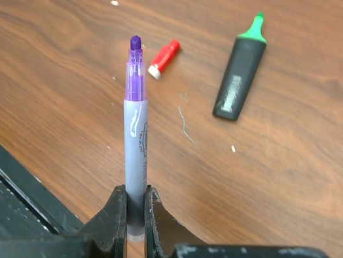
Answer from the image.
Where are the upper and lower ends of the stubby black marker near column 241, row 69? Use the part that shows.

column 260, row 12 and column 224, row 118

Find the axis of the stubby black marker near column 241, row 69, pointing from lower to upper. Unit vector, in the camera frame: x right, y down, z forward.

x=0.30, y=-0.95, z=0.04

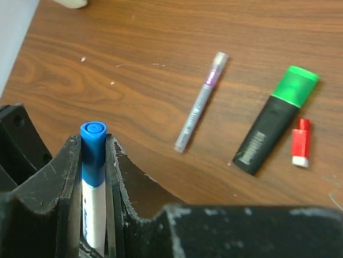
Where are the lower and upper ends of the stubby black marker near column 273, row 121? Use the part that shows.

column 242, row 169 and column 306, row 70

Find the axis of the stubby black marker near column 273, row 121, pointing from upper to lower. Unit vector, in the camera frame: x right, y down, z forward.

x=-0.49, y=0.86, z=0.15

